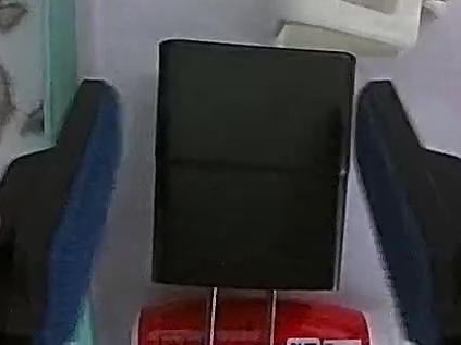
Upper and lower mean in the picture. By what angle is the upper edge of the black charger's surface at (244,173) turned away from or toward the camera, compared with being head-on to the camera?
Toward by 3°
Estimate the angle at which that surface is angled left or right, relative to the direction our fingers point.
Left by 2°
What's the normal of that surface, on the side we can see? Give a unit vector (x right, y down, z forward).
[-0.01, 0.04, -1.00]
